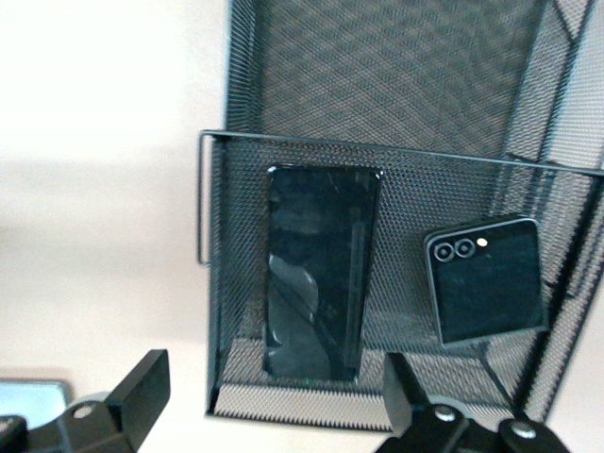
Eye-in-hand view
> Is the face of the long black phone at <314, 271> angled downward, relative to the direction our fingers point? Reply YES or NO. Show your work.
Normal (right, down, forward): [-0.02, 0.32, -0.95]
Fingers: [0.00, -0.11, 0.99]
Result: YES
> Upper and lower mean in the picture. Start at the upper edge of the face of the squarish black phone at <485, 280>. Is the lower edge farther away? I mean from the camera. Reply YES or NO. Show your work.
Normal (right, down, forward): [-0.03, 0.26, -0.96]
Result: YES
